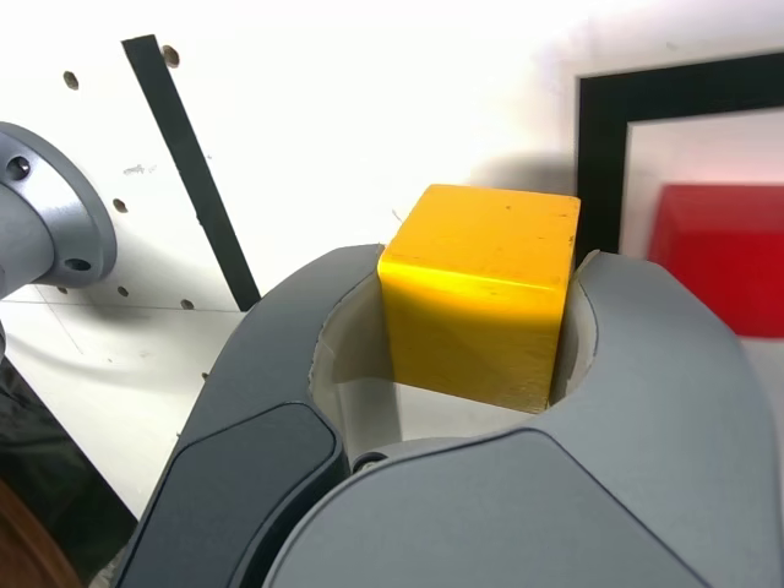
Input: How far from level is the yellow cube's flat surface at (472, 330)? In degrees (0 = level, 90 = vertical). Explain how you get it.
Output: Normal (right, down, forward): (-0.34, 0.56, -0.76)
Up: (-0.30, 0.56, -0.77)
Result: 3 degrees
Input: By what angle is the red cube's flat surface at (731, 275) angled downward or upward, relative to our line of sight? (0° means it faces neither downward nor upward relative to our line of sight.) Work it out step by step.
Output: Normal (right, down, forward): (-0.27, 0.50, -0.82)
Result: down by 29 degrees
